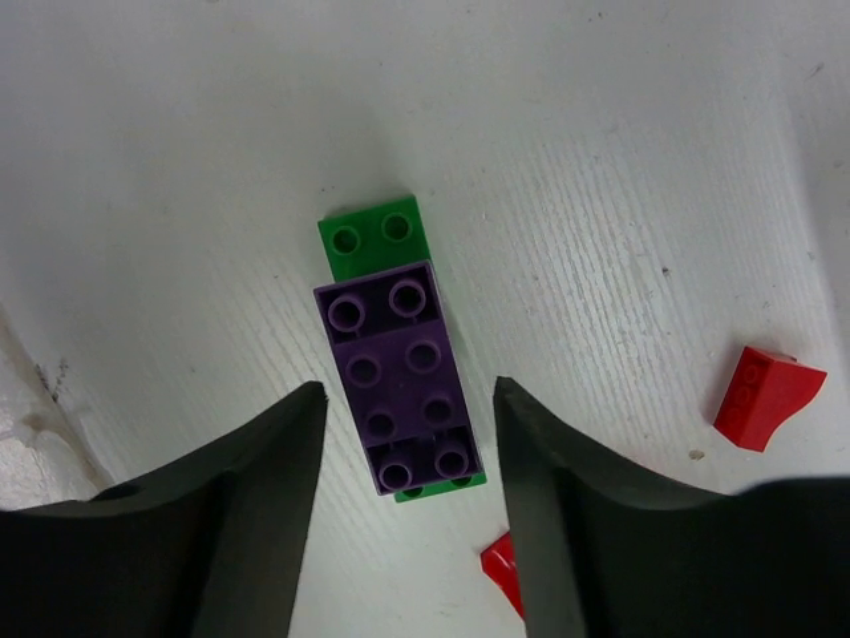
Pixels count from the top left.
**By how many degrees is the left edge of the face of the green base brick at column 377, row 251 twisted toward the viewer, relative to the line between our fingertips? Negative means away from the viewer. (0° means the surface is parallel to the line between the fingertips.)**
-2

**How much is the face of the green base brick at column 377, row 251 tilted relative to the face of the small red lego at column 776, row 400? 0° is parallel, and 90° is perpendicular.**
6 deg.

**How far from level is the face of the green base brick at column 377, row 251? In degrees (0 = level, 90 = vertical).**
7 deg.

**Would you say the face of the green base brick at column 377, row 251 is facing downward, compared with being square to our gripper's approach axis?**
No.

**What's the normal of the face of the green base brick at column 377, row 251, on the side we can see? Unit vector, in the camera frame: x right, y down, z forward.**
[-0.05, 0.15, -0.99]

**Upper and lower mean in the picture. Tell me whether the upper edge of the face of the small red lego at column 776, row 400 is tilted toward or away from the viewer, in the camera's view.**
Toward.

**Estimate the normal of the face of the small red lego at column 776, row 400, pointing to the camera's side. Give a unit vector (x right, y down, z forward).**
[-0.02, 0.25, -0.97]

